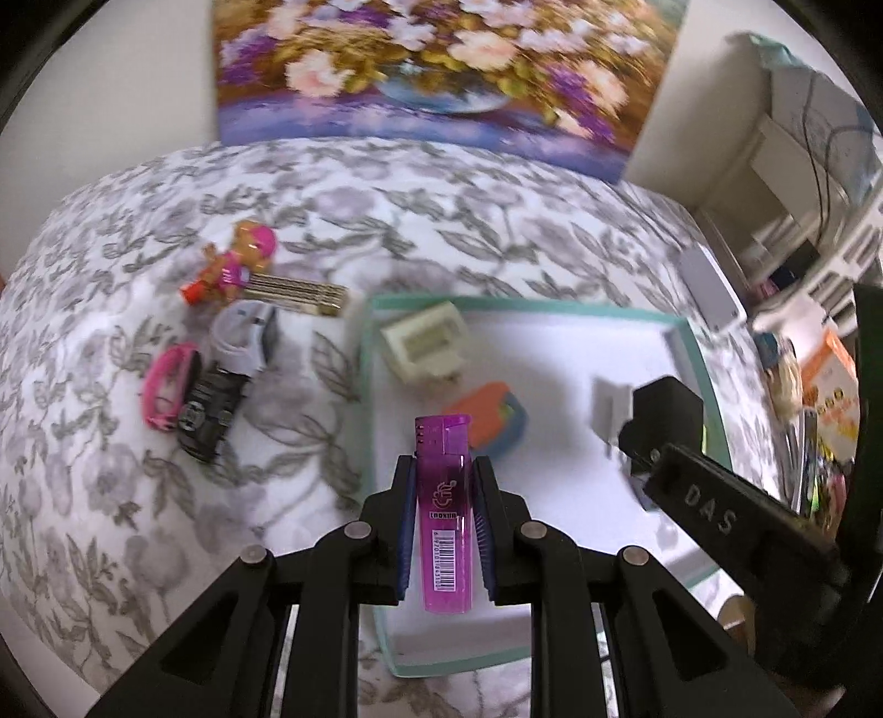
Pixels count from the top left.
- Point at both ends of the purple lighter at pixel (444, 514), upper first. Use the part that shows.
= (439, 415) and (451, 613)
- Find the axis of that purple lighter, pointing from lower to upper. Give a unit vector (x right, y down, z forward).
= x=-0.06, y=-0.98, z=0.17
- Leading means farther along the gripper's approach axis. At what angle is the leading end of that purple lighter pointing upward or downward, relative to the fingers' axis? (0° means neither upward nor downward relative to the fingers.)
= 68 degrees upward
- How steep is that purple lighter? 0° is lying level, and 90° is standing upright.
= 17 degrees
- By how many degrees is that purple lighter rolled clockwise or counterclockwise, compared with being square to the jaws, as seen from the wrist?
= 4 degrees counterclockwise
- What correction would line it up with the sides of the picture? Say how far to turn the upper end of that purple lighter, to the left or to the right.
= Turn it 3 degrees to the right
